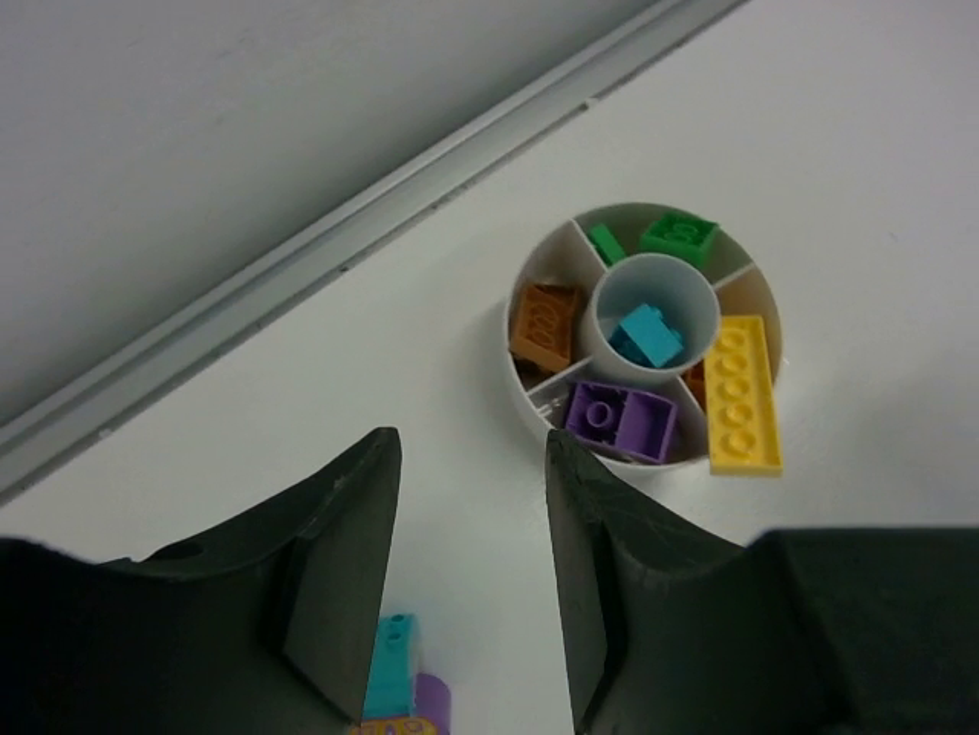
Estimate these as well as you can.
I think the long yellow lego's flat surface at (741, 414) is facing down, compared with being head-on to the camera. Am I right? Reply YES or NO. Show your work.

Normal (right, down, forward): x=-0.13, y=-0.64, z=-0.76
Result: NO

